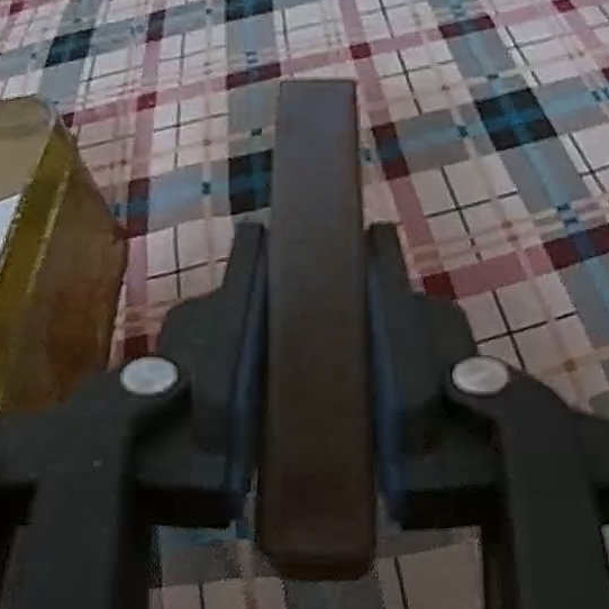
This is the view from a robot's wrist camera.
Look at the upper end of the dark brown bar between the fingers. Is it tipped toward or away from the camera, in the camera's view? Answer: away from the camera
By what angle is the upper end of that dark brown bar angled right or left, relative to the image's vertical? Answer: left by 1°
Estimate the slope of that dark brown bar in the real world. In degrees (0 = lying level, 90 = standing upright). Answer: 1°
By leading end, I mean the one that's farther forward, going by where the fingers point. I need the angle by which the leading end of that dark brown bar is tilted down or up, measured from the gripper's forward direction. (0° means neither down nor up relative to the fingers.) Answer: up by 24°
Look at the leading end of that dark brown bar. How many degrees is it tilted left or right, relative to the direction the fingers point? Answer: 0°
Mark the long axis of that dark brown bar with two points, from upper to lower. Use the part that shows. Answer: column 313, row 80 and column 318, row 579
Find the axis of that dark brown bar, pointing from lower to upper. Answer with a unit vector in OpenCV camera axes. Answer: x=0.00, y=-0.85, z=0.52
